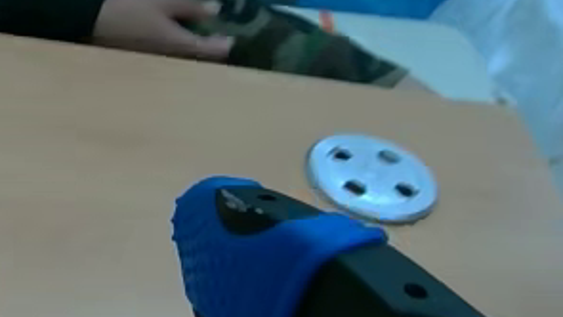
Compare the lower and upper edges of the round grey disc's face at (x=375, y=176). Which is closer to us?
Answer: the lower edge
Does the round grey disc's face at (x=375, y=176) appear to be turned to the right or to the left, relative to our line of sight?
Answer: right
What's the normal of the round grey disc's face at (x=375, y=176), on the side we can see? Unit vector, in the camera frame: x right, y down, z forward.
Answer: (0.26, -0.69, -0.68)
